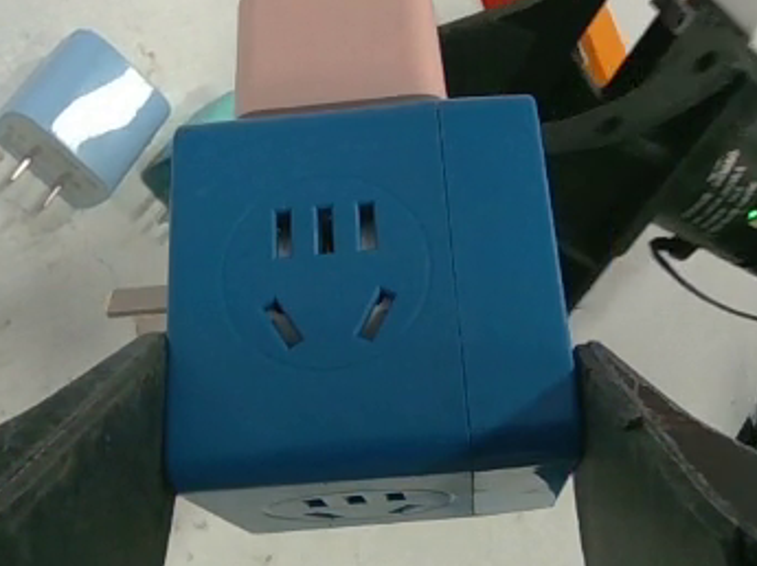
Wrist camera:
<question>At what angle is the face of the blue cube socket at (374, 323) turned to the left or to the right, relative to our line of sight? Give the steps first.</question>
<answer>Normal (right, down, forward): [-0.09, -0.36, -0.93]
Result: to the left by 6°</answer>
